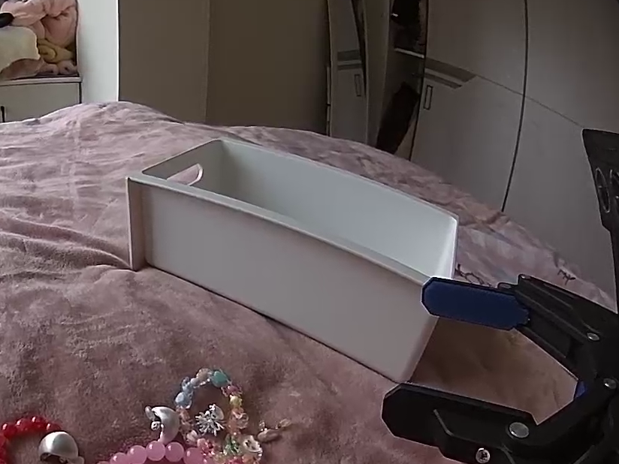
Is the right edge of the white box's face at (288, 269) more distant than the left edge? nope
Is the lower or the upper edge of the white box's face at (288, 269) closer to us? the upper edge
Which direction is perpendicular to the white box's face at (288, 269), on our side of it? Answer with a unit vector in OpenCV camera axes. [-0.35, 0.43, -0.83]
